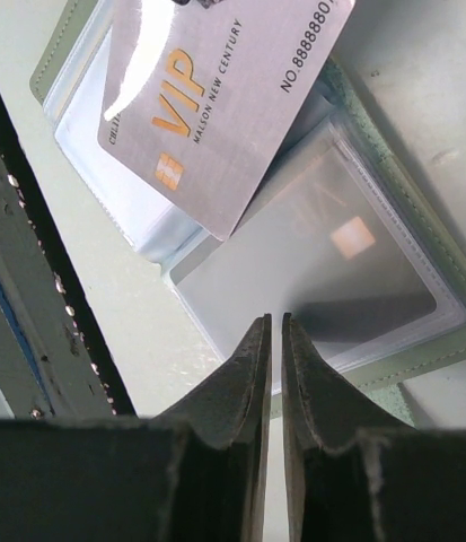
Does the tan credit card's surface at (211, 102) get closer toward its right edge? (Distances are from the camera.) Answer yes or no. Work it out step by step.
Normal (right, down, forward): (-0.54, 0.54, -0.65)
Result: yes
